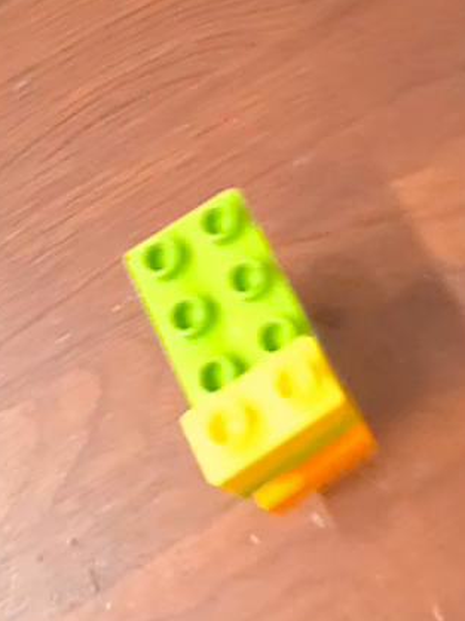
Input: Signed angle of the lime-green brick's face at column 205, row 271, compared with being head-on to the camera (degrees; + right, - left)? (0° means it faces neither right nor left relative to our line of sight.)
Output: -23
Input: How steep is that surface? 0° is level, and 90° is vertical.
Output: 5 deg.
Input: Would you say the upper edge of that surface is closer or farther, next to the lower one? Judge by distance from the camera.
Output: Farther.
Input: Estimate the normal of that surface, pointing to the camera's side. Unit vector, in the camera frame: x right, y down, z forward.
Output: (-0.36, -0.26, -0.90)
